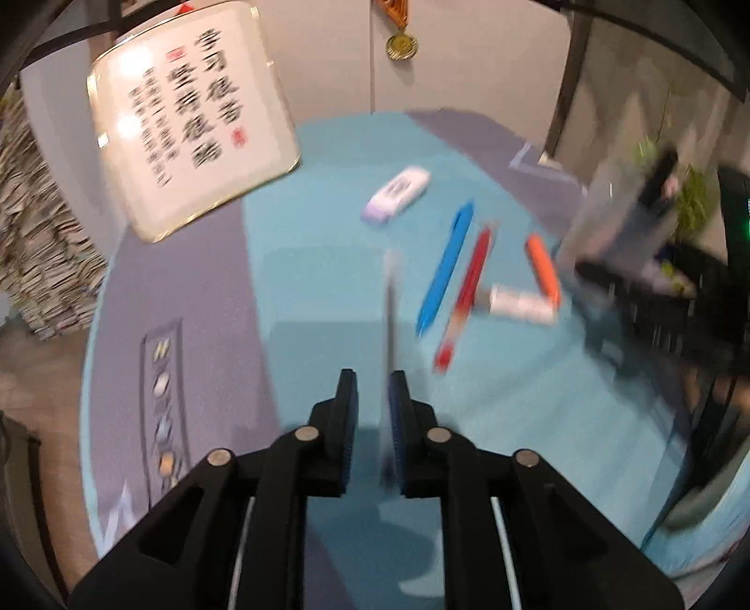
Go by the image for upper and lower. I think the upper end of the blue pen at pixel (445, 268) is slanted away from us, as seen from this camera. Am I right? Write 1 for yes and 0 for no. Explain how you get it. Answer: Ends: upper (470, 200); lower (418, 336)
Axis, lower to upper (right, down, forward): (0.41, -0.76, 0.50)
Result: 1
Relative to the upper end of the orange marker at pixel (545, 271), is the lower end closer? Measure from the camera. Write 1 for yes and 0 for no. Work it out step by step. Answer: Ends: lower (558, 308); upper (530, 234)
Axis, upper to lower (right, down, forward): (-0.05, 0.83, -0.56)
Result: 1
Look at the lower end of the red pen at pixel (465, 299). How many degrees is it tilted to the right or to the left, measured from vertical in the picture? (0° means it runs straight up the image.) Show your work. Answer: Ends: lower (437, 372); upper (489, 225)
Result: 20° to the left
